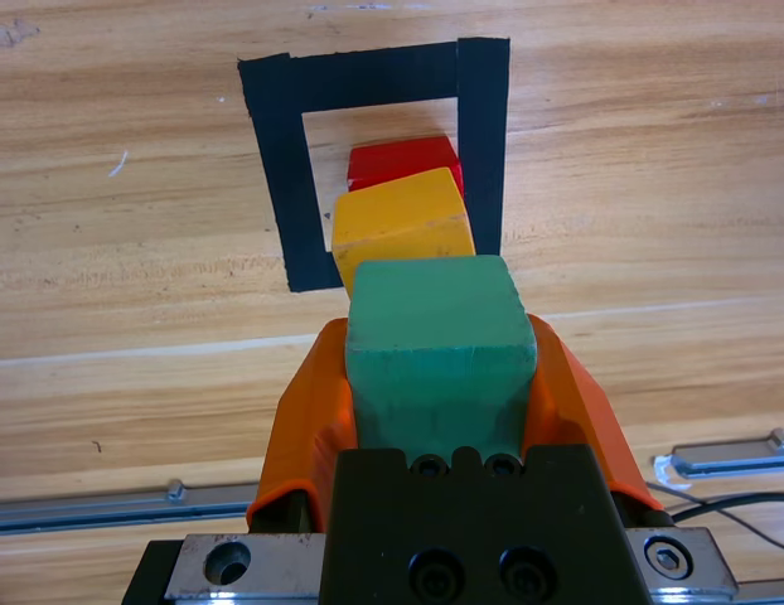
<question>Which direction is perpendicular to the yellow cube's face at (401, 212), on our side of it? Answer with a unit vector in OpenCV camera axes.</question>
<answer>x=-0.24, y=-0.75, z=-0.62</answer>
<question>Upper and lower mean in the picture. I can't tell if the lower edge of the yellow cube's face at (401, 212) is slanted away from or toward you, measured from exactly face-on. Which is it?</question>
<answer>Toward.</answer>
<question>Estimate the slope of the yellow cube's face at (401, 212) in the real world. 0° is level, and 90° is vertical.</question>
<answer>84 deg.</answer>
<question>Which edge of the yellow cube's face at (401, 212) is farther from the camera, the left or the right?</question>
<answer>Left.</answer>
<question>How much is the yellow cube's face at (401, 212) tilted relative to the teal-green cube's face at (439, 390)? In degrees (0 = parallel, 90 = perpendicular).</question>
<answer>80 deg.</answer>
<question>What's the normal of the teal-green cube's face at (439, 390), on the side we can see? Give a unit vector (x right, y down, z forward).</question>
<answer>x=-0.02, y=0.49, z=-0.87</answer>
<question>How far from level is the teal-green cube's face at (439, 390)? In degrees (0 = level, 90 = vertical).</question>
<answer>5 deg.</answer>
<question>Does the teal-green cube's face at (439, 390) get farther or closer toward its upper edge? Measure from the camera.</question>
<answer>Closer.</answer>
